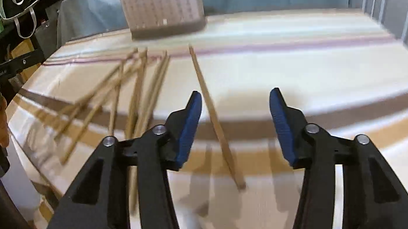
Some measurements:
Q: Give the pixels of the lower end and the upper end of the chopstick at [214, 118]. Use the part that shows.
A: [242, 189] and [190, 45]
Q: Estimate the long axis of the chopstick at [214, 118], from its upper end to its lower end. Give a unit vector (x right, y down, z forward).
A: x=0.20, y=0.72, z=-0.66
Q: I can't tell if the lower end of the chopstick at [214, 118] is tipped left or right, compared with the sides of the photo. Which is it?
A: Right
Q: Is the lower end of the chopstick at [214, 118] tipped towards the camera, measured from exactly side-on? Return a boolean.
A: True
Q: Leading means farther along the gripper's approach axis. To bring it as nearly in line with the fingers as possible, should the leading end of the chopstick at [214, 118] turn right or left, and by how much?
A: Turn it 20 degrees right
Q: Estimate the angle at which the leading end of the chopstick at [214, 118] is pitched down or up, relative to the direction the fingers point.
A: 14 degrees up
